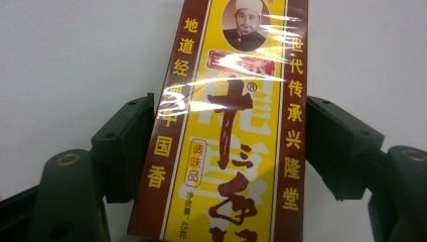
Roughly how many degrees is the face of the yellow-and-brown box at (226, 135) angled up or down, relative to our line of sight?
15° up
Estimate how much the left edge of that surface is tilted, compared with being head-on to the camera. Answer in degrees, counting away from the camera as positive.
-8
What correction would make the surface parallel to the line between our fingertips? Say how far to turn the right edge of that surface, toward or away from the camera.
turn it 5° toward the camera
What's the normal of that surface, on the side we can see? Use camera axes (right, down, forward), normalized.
[0.08, -0.31, -0.95]
